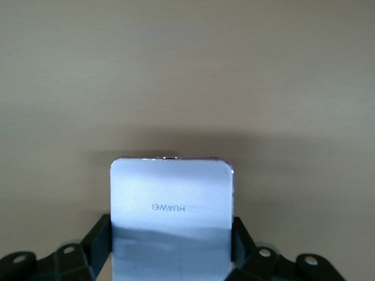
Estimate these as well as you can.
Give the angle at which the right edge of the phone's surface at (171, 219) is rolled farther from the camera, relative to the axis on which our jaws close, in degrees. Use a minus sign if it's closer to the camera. -4
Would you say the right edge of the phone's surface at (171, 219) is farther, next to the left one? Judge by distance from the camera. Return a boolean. False
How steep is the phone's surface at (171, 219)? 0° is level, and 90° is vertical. 10 degrees
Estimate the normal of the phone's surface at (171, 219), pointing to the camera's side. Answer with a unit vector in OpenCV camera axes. [-0.07, 0.02, -1.00]
